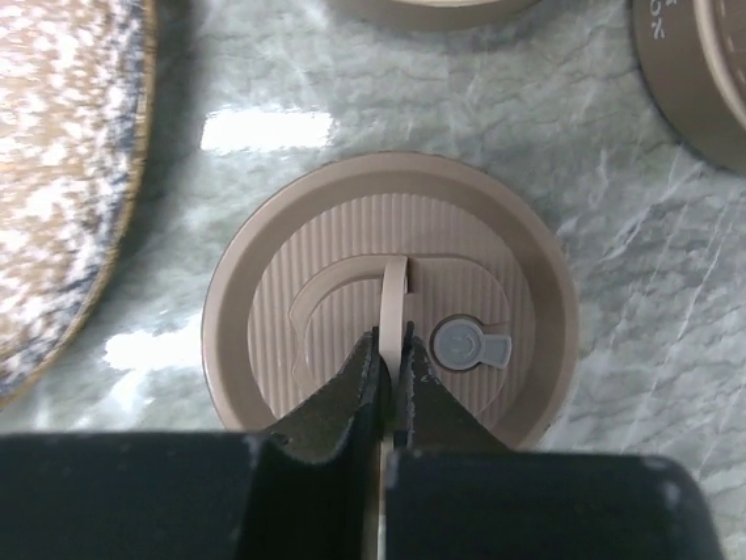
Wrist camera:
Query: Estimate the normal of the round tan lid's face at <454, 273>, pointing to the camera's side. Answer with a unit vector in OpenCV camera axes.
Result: [0.01, 0.16, -0.99]
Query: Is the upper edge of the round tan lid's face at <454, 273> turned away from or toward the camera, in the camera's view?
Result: Toward.
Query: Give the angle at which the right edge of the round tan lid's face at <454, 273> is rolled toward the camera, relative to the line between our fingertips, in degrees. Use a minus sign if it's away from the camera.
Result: -6
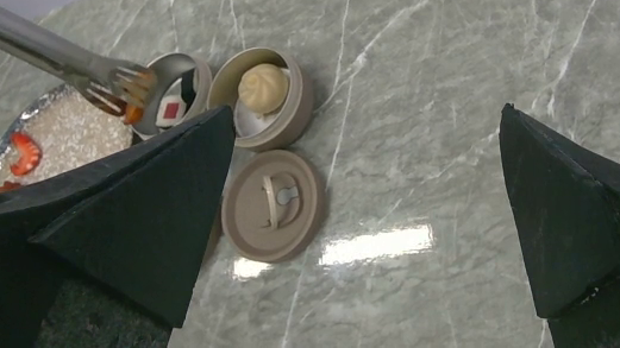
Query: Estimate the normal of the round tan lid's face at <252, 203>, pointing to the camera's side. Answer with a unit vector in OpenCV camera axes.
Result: [-0.48, -0.19, -0.85]
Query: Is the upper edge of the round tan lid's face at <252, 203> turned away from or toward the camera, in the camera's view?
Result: Away.
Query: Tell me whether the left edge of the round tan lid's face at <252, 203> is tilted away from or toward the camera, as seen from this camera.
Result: Away.
